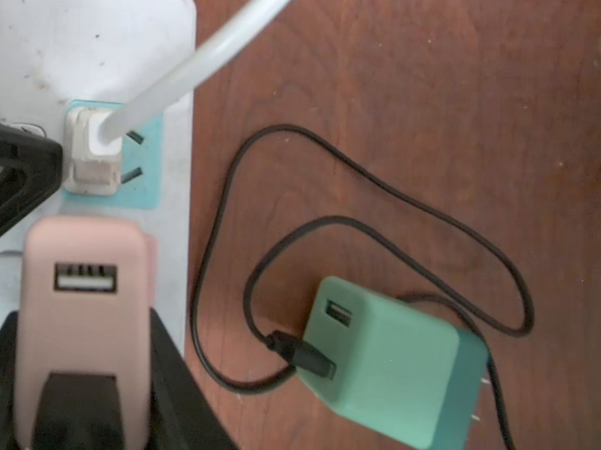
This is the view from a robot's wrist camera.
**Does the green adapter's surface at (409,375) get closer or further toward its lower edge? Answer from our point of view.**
Further

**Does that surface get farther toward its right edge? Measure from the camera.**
Yes

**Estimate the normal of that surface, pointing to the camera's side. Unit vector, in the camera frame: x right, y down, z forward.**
(0.51, 0.09, -0.86)

